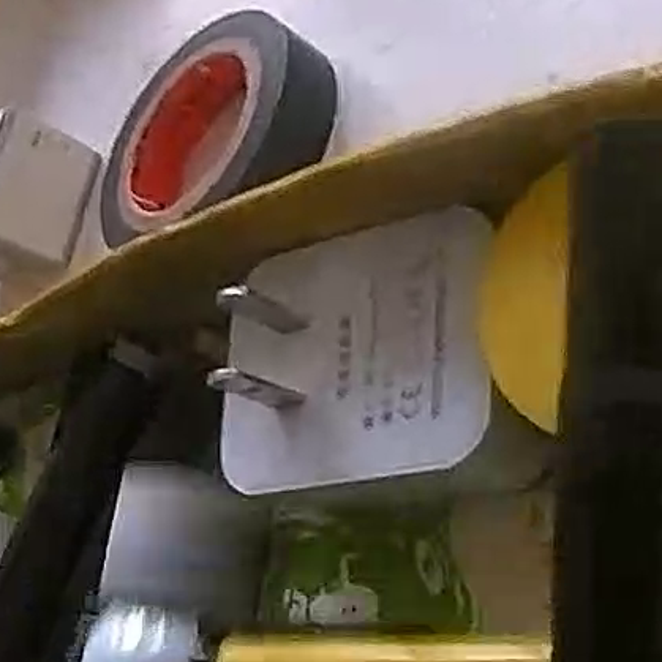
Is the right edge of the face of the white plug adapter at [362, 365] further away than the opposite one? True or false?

false

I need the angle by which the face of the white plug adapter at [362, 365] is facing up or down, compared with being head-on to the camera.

16 degrees up

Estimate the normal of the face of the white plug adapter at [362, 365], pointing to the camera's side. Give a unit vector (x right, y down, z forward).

[-0.62, -0.25, -0.74]

